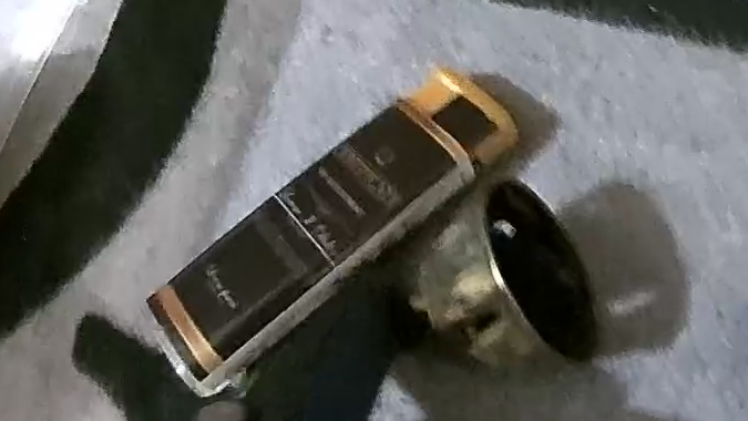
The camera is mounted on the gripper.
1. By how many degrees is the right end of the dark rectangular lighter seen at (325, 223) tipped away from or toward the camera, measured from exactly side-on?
Away by 6°
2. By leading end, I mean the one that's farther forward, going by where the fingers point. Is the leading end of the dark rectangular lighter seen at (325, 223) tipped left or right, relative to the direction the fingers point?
Right
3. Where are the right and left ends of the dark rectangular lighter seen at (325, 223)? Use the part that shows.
(489, 89) and (167, 359)
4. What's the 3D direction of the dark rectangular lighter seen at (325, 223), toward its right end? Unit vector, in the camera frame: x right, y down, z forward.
x=0.76, y=-0.63, z=0.16
